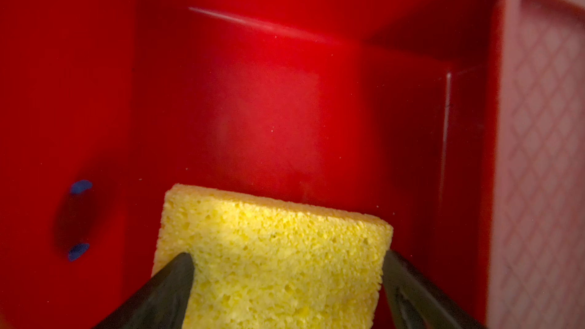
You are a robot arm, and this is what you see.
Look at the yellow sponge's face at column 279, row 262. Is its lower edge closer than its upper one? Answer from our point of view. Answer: nope
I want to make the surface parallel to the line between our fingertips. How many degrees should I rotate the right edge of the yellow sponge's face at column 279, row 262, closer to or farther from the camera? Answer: turn it 6° closer to the camera
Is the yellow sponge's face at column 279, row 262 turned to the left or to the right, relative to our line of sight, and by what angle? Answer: 4° to the right
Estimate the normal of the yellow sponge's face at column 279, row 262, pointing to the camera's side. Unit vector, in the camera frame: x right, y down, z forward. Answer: x=0.11, y=0.09, z=-0.99
